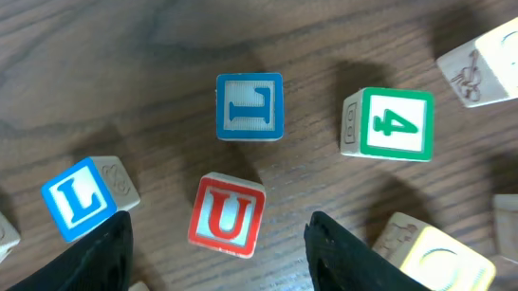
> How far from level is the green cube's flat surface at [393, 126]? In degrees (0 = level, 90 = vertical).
1 degree
